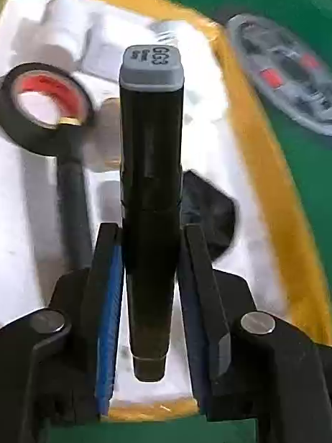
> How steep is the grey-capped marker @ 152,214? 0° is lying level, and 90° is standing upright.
58 deg
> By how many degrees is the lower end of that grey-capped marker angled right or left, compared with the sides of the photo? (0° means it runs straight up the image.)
0 deg
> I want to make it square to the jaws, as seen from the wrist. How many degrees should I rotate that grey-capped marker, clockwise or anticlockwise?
turn it 1 deg clockwise
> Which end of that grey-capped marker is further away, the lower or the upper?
the lower end
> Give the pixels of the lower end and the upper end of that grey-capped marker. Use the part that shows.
150,383 and 153,44
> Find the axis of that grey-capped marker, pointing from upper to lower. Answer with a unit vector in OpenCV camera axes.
(-0.02, 0.74, 0.68)
